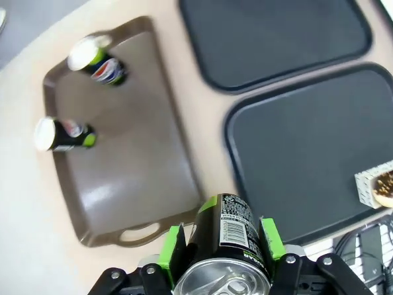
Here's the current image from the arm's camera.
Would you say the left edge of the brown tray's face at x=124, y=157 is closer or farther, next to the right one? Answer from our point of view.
farther
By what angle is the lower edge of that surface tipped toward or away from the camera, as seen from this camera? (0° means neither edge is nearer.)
2° away
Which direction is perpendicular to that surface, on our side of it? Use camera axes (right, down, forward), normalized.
(-0.21, -0.01, -0.98)
